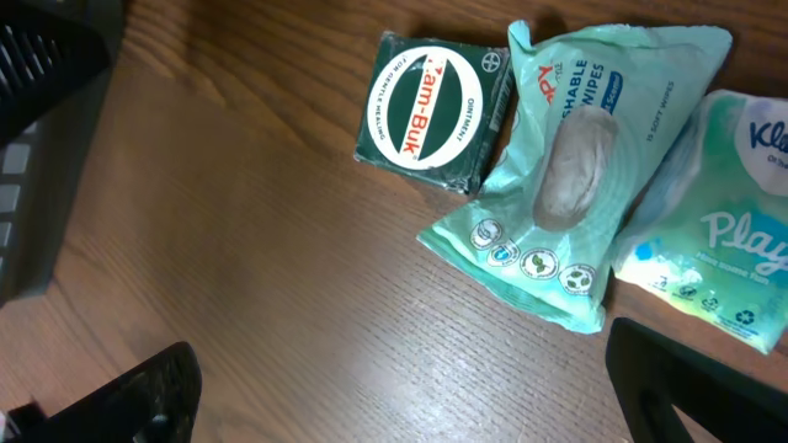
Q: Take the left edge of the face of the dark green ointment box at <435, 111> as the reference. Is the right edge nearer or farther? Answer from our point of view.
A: nearer
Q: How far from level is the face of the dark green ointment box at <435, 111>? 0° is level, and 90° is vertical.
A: 2°
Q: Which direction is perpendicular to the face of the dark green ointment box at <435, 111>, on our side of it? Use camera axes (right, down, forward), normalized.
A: (-0.43, 0.05, -0.90)
